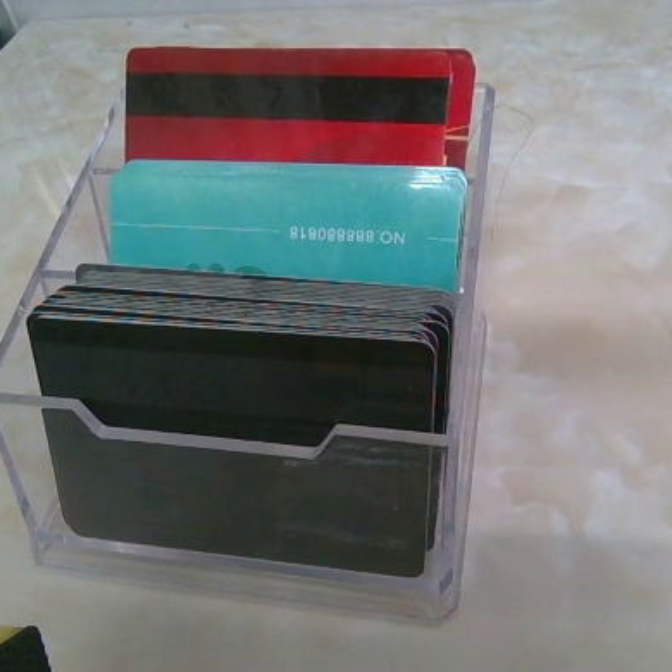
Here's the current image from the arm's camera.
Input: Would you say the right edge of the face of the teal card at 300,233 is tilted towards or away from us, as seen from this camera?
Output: Towards
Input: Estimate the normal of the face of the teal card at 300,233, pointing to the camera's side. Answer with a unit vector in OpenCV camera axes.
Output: x=-0.22, y=-0.01, z=-0.98
